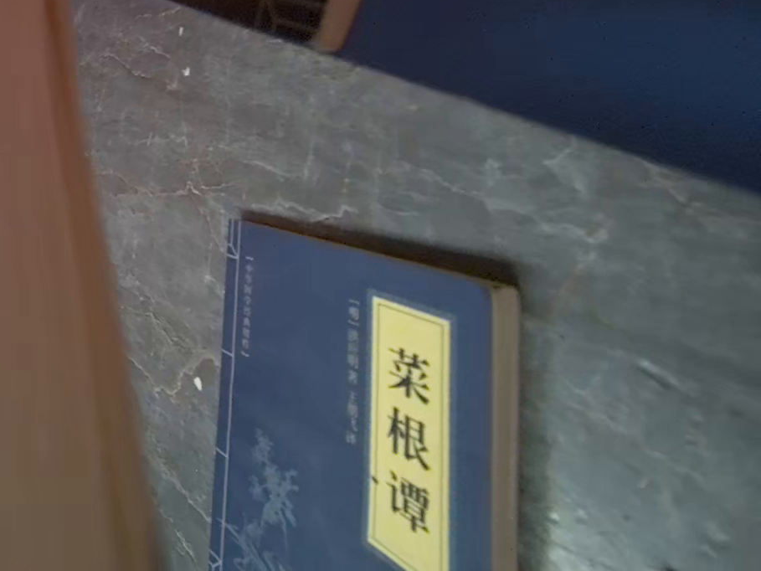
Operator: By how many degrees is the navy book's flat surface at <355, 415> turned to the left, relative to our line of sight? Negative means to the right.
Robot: 42
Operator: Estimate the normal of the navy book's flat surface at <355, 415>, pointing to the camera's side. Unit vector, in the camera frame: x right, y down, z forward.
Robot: (-0.63, 0.03, -0.78)
